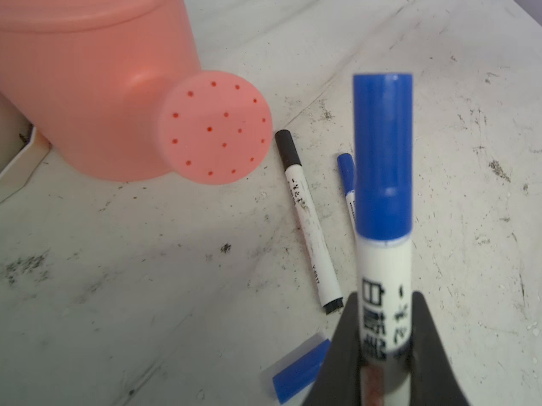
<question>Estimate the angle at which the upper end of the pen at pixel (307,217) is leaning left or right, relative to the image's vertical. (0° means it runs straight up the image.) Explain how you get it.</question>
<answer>Ends: upper (281,129); lower (335,310)
Result: Left by 16 deg</answer>
